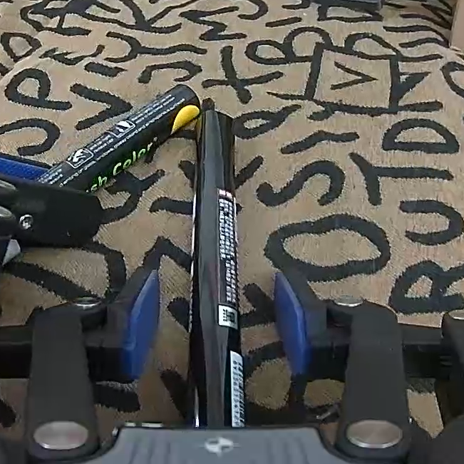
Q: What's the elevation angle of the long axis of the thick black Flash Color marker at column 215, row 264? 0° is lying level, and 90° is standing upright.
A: 11 deg
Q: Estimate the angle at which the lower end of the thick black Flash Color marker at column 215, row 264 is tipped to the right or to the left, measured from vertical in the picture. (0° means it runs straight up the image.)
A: Right by 1 deg
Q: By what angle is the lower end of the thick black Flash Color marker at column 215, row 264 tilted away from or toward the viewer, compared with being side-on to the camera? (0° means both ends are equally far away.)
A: Toward by 52 deg
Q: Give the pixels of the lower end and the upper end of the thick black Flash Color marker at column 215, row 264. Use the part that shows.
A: column 218, row 427 and column 214, row 100
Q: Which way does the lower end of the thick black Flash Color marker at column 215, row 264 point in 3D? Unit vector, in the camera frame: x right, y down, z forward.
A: [0.03, 0.65, -0.76]
